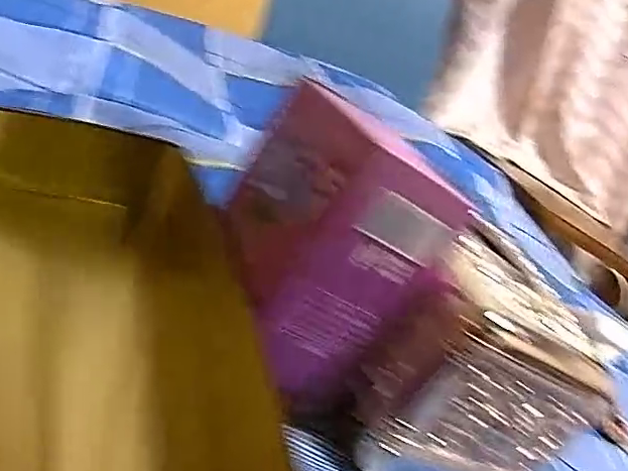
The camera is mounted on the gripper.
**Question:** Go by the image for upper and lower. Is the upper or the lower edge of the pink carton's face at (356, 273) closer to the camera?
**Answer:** upper

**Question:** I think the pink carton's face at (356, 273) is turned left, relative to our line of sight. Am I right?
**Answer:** no

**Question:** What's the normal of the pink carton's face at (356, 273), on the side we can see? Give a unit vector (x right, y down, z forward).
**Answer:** [0.27, 0.47, -0.84]

